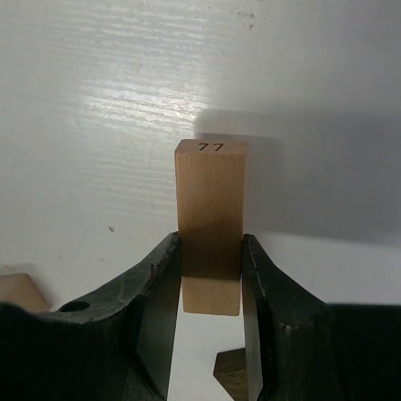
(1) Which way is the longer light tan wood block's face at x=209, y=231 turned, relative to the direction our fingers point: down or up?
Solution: Up
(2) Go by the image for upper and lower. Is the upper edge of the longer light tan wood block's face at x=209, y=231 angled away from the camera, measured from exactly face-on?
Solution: No
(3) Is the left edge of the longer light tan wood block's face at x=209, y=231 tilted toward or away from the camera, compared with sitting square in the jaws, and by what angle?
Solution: 3 degrees away
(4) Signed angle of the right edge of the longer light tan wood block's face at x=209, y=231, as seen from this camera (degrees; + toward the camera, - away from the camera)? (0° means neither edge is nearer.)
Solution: 6
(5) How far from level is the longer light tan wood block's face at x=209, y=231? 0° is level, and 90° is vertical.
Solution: 7 degrees
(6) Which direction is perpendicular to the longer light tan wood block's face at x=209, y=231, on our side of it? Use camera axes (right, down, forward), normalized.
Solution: (-0.12, 0.47, -0.88)
